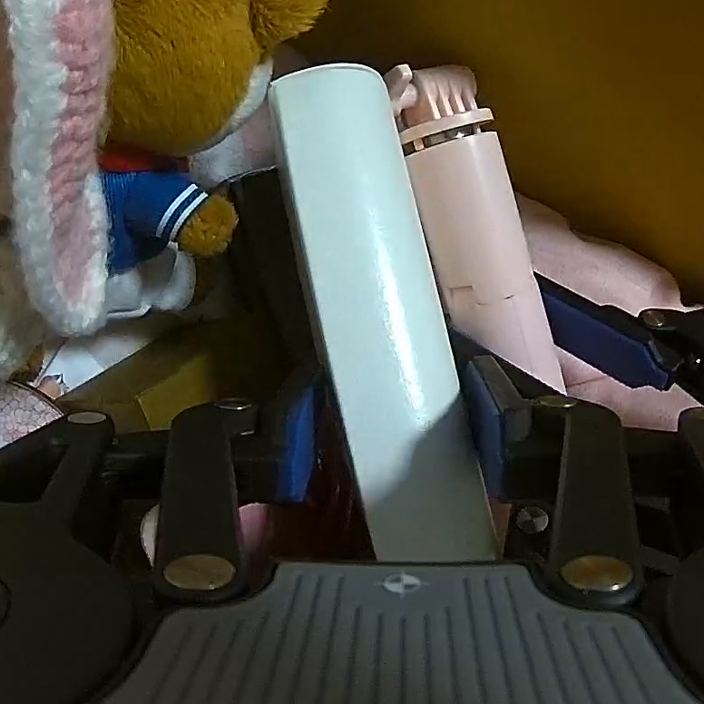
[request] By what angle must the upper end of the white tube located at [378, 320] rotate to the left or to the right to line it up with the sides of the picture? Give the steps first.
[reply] Ends: upper [324, 65]; lower [436, 572]
Result: turn it 12 degrees to the right
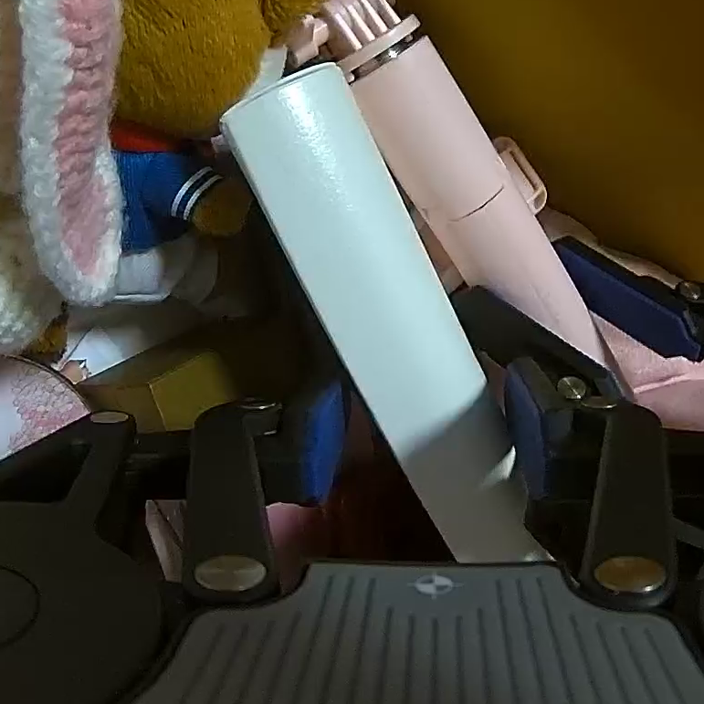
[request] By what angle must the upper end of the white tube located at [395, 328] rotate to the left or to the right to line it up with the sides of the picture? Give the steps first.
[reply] Ends: upper [282, 80]; lower [516, 570]
Result: turn it 26 degrees to the right
